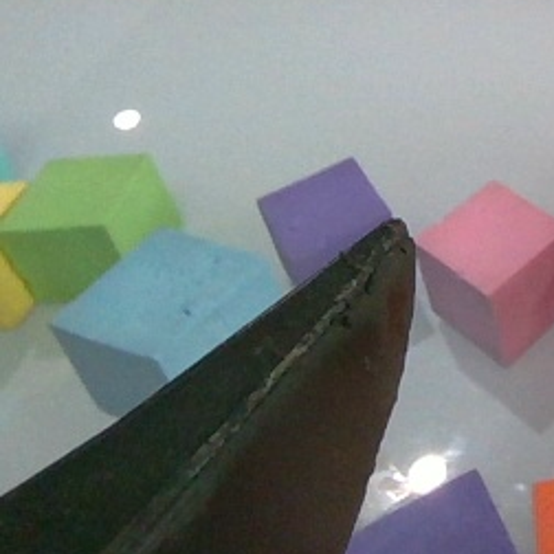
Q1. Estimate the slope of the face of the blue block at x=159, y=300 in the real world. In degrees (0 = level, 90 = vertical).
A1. 7 degrees

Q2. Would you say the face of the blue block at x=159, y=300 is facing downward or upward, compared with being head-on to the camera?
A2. upward

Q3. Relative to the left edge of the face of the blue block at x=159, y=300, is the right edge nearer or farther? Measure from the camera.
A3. nearer

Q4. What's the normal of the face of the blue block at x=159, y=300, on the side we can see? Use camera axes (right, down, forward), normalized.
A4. [-0.34, -0.60, -0.72]

